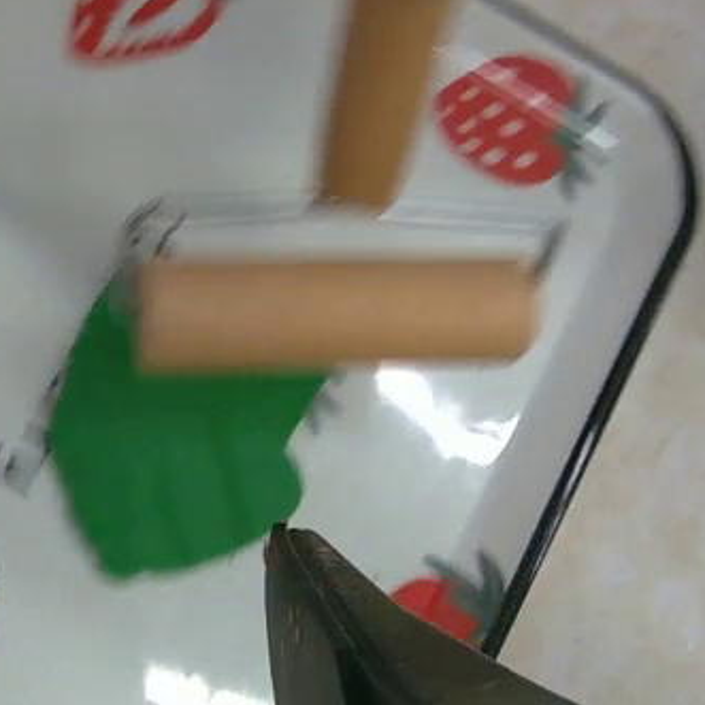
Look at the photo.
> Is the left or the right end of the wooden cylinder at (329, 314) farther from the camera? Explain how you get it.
Ends: right (538, 307); left (136, 321)
Axis, left to right (right, down, forward): x=0.96, y=-0.03, z=0.29
Result: the right end
